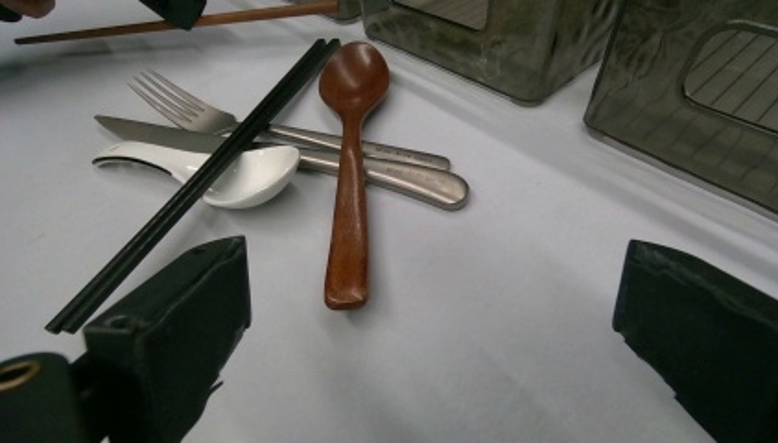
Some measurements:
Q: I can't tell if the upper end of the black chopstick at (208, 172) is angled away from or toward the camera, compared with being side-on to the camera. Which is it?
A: away
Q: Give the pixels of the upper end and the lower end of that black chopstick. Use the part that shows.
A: (334, 37) and (57, 334)
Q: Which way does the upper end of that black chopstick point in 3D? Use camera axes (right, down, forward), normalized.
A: x=0.29, y=-0.70, z=0.65
